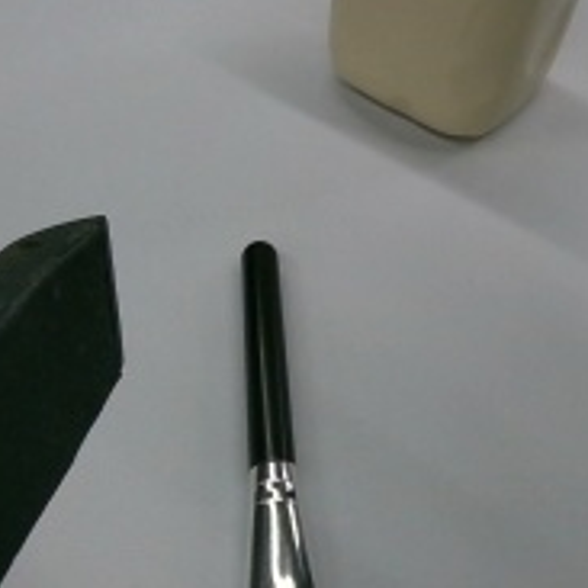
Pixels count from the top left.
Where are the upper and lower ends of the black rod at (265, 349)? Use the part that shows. (259, 242) and (272, 463)
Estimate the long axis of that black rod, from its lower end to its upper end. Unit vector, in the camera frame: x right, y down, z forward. x=-0.08, y=-0.80, z=0.60
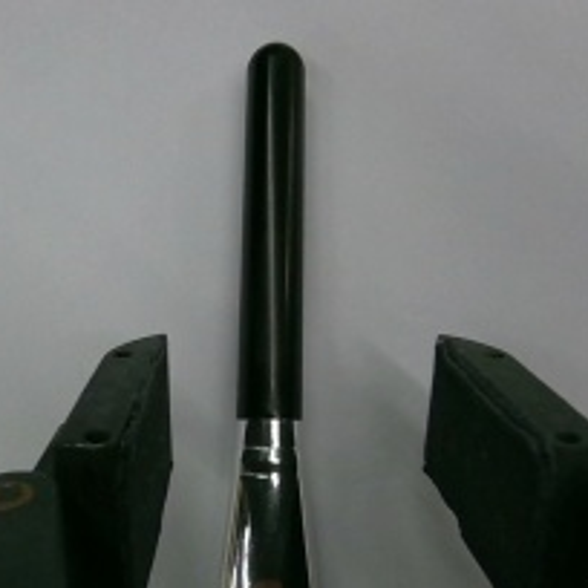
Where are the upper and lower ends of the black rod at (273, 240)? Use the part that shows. (277, 44) and (268, 418)
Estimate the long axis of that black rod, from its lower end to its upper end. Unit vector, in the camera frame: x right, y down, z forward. x=0.01, y=-0.96, z=0.27
